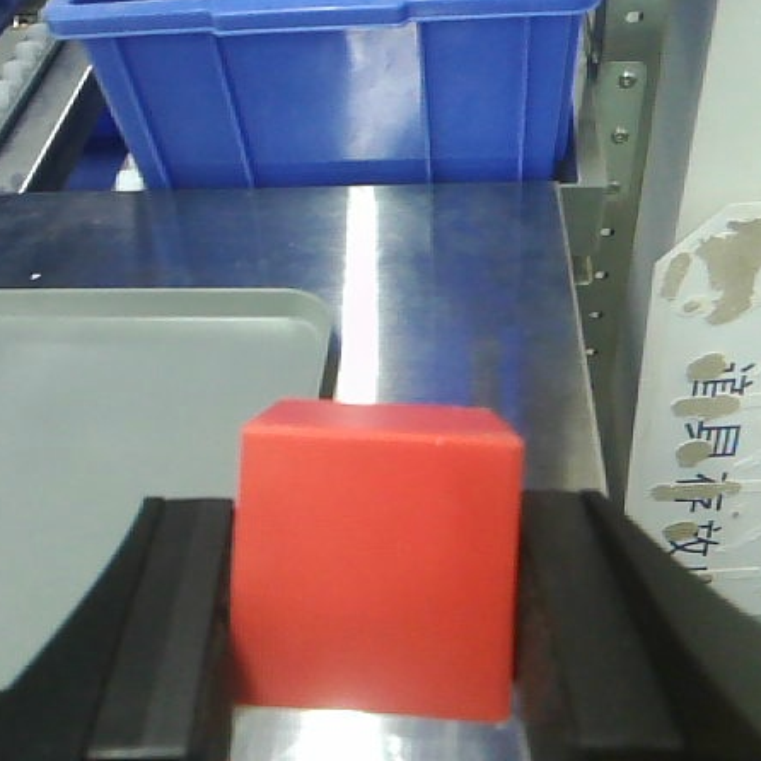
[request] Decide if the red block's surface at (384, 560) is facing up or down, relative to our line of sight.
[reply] down
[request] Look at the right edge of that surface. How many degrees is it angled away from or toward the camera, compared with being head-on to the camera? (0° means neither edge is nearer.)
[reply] 1° away from the camera
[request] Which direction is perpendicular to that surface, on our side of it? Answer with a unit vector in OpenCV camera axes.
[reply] (0.01, 0.16, -0.99)
